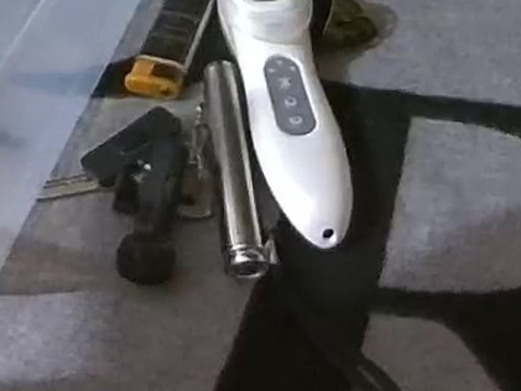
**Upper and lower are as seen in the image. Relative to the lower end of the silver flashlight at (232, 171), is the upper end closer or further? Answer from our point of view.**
Further.

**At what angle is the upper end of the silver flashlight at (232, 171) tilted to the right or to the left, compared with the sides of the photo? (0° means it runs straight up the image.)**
8° to the left.

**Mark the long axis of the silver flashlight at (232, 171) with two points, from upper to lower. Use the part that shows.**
(217, 62) and (249, 279)

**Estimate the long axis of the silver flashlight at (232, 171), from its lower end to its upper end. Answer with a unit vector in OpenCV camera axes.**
[-0.13, -0.83, 0.54]

